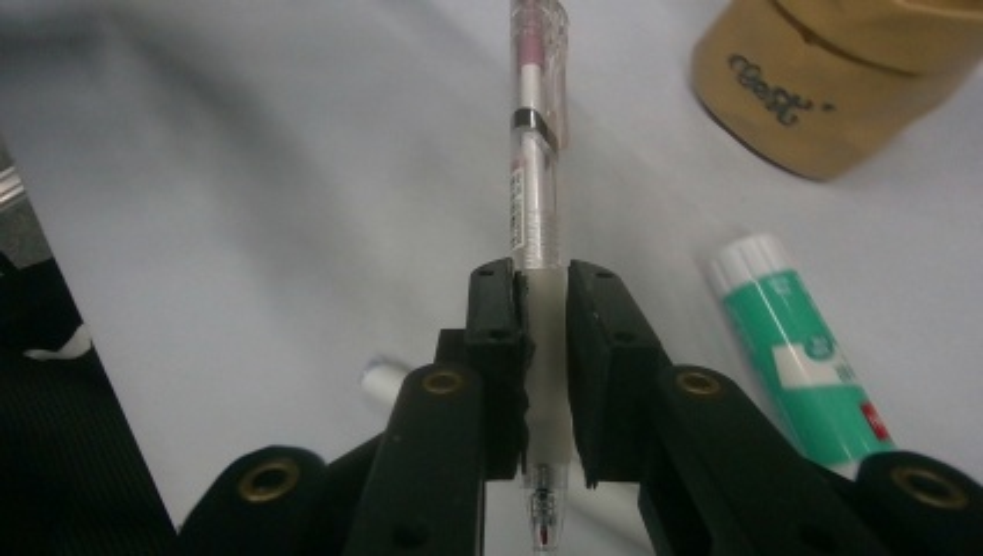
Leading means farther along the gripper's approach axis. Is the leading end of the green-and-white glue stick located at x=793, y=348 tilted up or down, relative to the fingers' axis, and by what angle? Up by 48°.
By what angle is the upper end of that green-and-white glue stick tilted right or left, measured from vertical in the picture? Left by 27°.
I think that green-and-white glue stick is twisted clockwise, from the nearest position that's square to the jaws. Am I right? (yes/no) No.
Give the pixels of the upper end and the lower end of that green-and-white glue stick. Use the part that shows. x=739, y=241 and x=857, y=472
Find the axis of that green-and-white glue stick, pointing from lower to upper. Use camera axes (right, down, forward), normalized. (-0.25, -0.89, 0.39)
